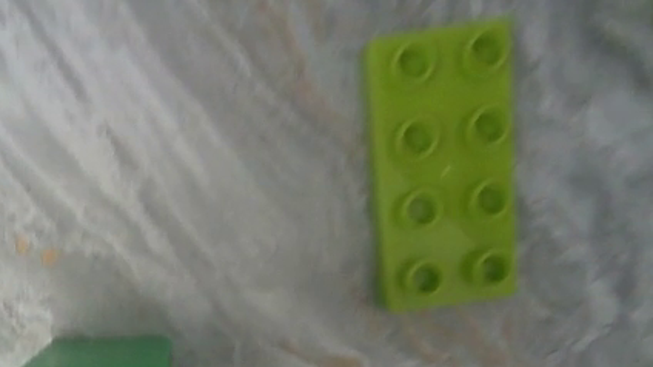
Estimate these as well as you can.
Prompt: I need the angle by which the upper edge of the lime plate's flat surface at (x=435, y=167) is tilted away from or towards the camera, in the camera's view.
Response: 4 deg away

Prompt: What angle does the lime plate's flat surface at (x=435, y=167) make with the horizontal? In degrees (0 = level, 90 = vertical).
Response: 6 deg

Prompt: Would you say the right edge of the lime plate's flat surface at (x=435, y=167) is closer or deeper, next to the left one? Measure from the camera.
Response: deeper

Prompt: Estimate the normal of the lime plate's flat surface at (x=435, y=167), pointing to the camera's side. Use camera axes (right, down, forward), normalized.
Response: [0.12, -0.06, -0.99]

